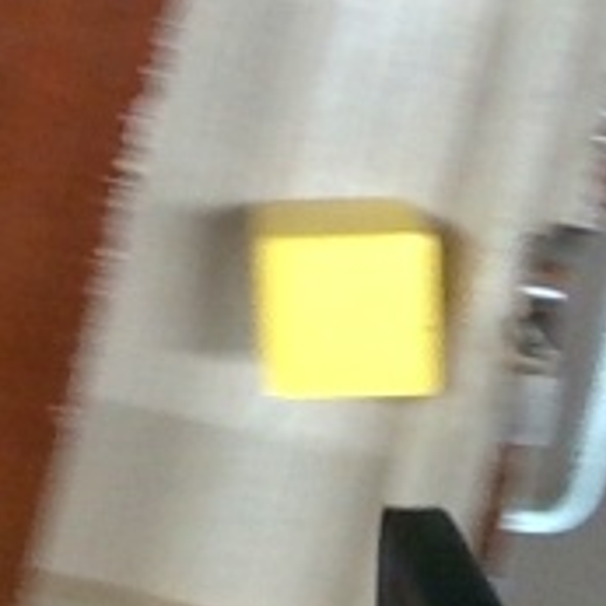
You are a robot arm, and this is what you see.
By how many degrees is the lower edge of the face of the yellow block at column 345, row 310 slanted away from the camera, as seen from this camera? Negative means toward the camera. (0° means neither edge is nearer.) 17
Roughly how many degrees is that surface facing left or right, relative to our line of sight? Right by 3°.
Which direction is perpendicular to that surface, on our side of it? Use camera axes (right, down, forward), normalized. x=0.02, y=0.29, z=-0.96
